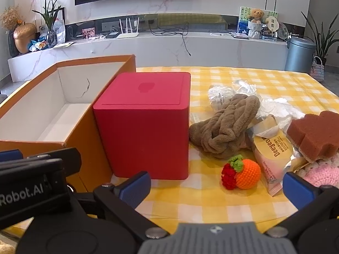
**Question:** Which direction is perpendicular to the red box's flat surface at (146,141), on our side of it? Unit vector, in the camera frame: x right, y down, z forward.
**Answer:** x=-0.10, y=0.57, z=-0.81

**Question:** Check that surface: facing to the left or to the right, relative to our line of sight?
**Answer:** left

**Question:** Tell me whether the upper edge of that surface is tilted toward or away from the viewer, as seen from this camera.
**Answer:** toward

